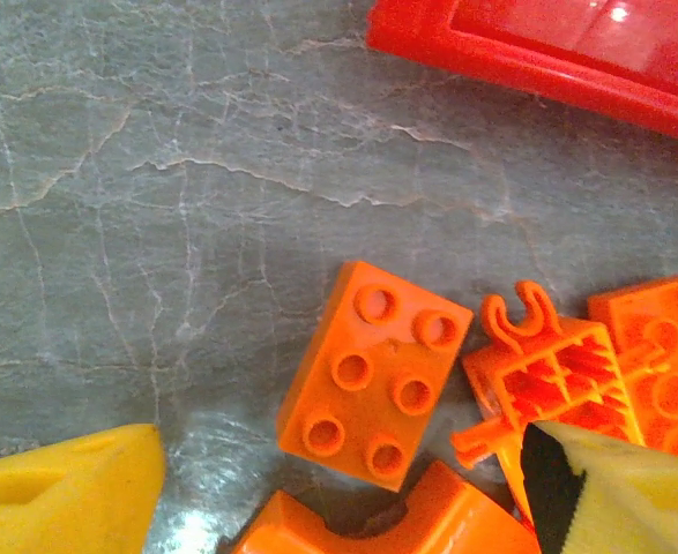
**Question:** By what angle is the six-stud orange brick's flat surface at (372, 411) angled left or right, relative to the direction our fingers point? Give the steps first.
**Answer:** Normal (right, down, forward): [0.16, 0.01, -0.99]
Fingers: [0.00, -0.43, 0.90]
Result: Right by 11°.

